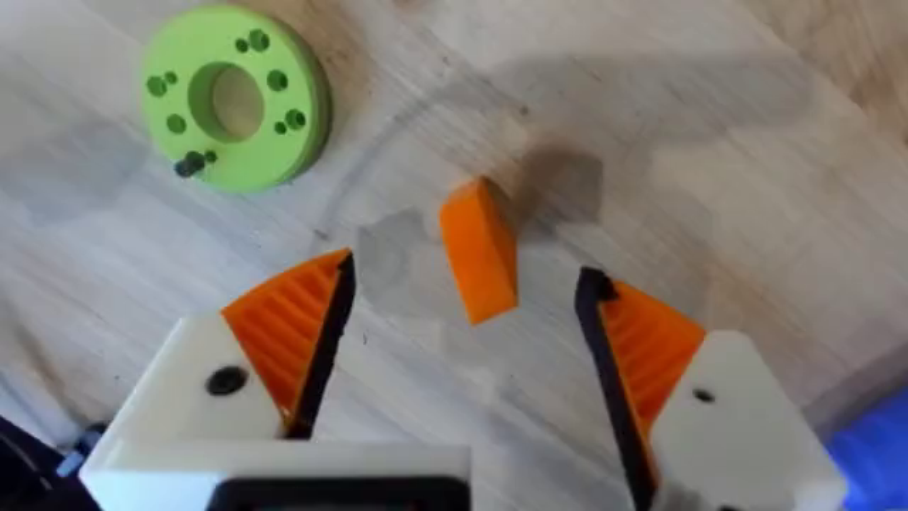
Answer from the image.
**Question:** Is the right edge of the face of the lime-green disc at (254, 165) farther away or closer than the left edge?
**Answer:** closer

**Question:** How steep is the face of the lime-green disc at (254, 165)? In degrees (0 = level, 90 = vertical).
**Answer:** 0 degrees

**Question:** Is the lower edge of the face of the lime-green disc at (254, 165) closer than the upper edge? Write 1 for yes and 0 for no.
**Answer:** 0

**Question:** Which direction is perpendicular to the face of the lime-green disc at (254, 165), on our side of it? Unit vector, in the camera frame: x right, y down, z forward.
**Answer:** (-0.10, 0.29, -0.95)

